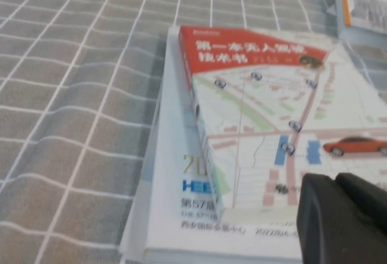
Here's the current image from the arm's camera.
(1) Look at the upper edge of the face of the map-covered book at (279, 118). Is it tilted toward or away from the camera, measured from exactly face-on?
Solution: Away.
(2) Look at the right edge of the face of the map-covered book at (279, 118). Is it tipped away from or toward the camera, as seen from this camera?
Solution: Away.
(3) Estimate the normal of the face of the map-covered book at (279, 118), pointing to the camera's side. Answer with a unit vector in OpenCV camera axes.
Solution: [0.12, -0.73, -0.67]
